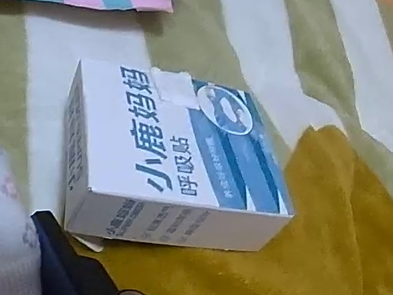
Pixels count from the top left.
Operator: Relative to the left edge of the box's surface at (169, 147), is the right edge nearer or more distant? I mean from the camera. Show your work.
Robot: Normal (right, down, forward): (0.44, -0.64, -0.63)
Result: more distant
